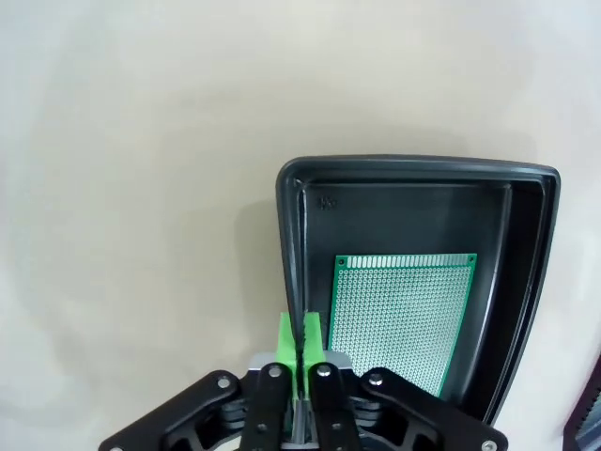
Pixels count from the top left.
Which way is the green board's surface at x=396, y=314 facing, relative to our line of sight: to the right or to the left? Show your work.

Normal (right, down, forward): (0.08, 0.26, -0.96)
Result: right

